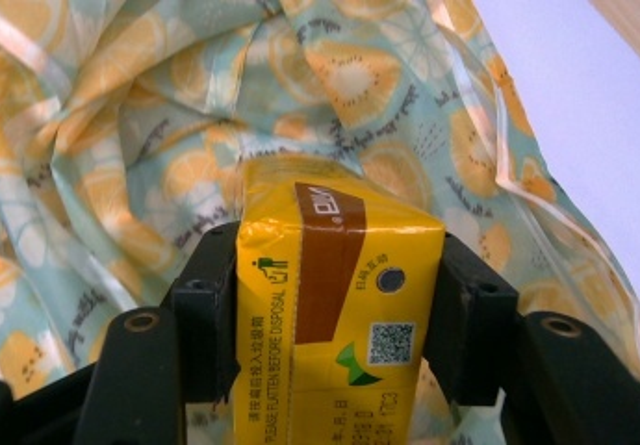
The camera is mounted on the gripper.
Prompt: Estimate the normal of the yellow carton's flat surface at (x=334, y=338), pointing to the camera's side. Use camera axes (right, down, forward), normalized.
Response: [0.17, 0.25, -0.95]

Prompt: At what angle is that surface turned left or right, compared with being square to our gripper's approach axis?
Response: 4° right

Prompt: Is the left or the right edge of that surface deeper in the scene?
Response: the right edge

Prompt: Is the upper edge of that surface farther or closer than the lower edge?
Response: closer

